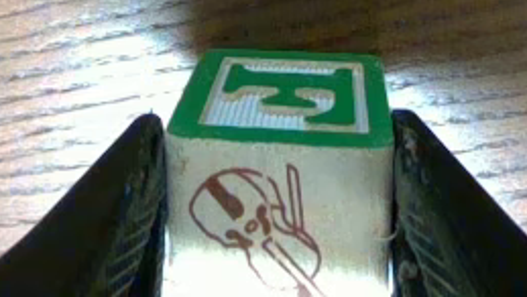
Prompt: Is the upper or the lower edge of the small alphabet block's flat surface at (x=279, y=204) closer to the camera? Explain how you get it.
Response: Normal (right, down, forward): x=-0.09, y=0.38, z=-0.92
Result: The upper edge.

